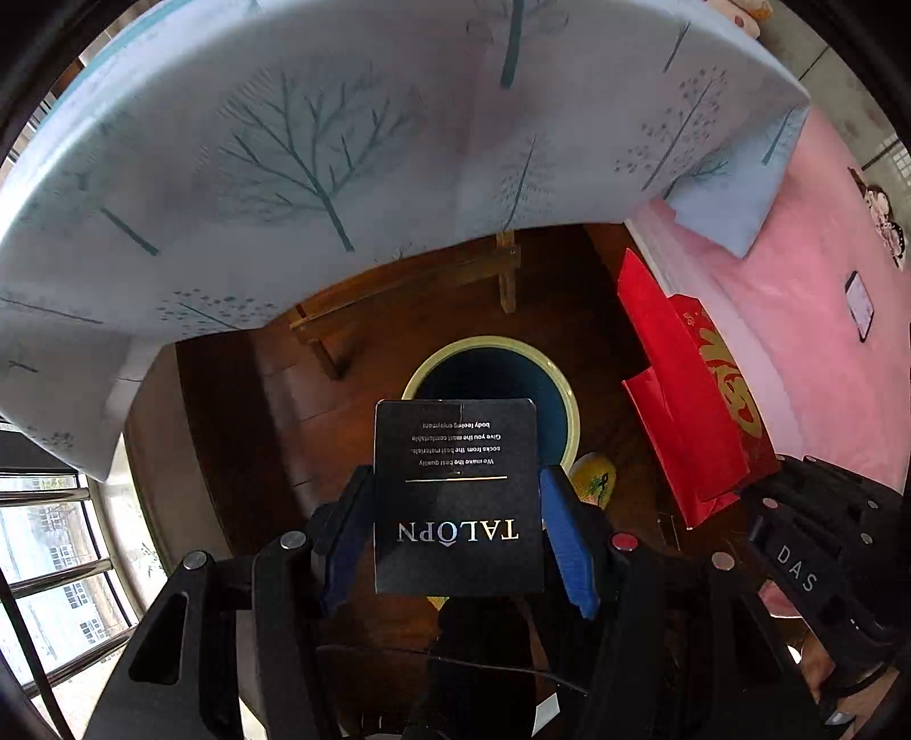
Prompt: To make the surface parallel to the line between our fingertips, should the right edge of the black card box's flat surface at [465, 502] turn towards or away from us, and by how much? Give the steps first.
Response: Normal (right, down, forward): (0.08, -0.26, -0.96)
Line between the fingertips: (1.00, 0.01, 0.02)
Result: Turn it towards us by 4°

